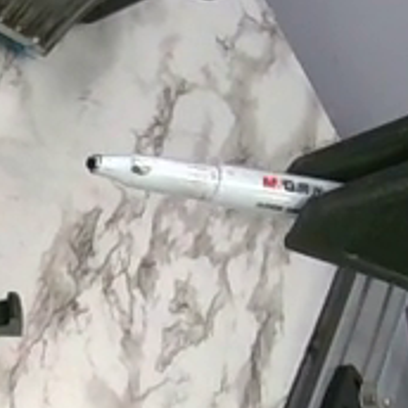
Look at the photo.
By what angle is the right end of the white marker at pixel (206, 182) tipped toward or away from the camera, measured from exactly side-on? 19 degrees away
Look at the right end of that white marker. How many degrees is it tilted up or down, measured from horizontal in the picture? 8 degrees down
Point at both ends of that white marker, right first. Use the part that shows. (334, 200) and (86, 165)
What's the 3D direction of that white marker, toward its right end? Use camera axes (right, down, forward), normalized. (0.93, 0.16, 0.32)
